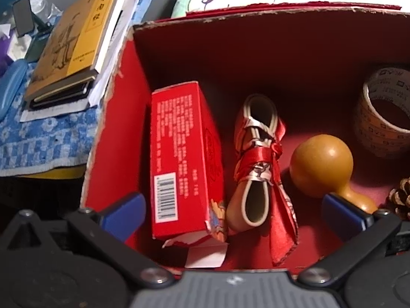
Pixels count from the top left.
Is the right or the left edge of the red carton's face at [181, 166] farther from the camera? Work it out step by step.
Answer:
Normal (right, down, forward): [-0.30, -0.40, -0.87]
Result: left
